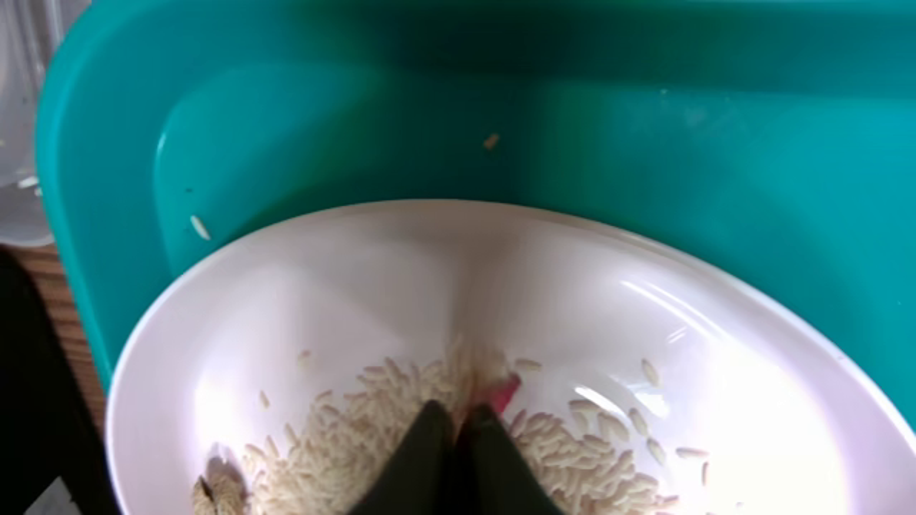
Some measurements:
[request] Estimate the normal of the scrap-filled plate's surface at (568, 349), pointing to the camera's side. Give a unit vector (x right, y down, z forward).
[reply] [-0.20, 0.37, -0.91]
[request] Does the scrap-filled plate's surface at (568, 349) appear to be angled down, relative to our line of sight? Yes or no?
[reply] yes
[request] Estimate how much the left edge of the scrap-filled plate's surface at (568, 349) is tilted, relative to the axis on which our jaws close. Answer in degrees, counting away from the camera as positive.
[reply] 11
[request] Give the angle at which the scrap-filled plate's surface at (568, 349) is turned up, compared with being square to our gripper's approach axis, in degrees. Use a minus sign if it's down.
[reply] 4
